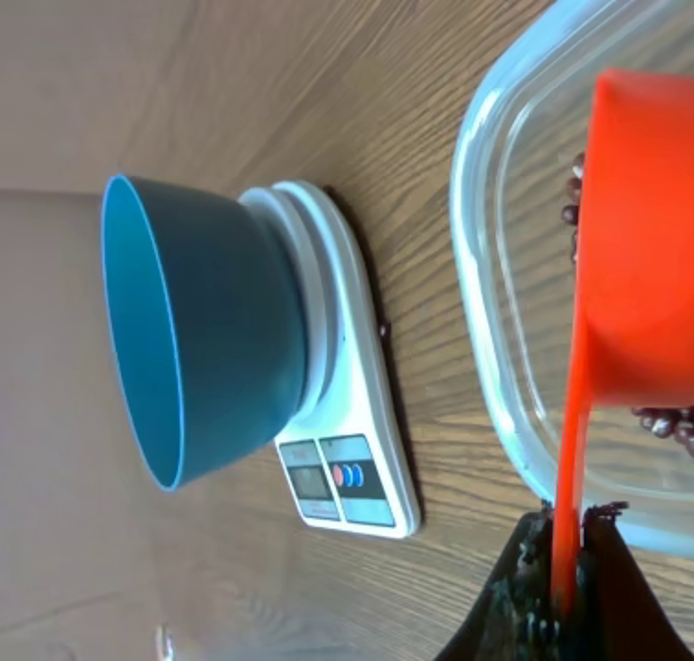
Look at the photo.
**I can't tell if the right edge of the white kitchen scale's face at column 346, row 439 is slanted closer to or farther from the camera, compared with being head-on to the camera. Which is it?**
Closer

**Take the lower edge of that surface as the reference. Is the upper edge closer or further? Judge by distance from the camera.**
Closer

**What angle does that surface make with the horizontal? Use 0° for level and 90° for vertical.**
5 degrees

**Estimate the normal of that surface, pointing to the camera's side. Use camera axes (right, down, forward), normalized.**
x=-0.88, y=0.21, z=-0.43

